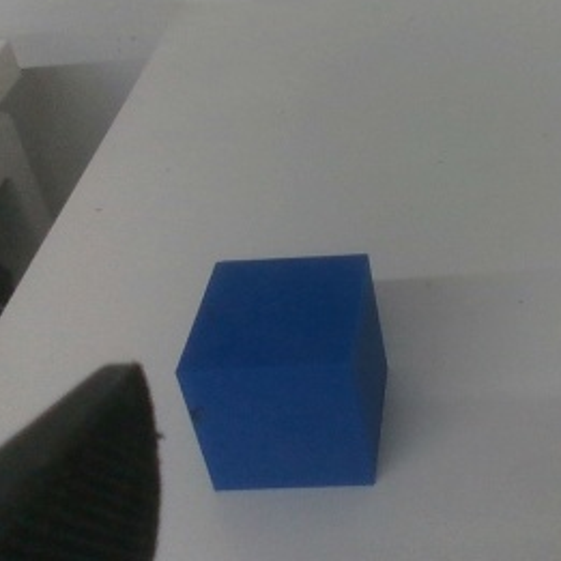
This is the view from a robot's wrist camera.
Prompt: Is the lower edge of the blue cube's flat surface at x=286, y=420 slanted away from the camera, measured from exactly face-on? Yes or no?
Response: Yes.

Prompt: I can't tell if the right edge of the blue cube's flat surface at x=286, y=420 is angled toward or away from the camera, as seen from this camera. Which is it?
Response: Toward.

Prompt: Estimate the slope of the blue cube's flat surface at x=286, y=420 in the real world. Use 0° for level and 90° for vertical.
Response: 87 deg.

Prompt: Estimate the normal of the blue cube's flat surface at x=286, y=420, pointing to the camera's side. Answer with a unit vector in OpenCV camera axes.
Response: [-0.12, 0.67, -0.74]

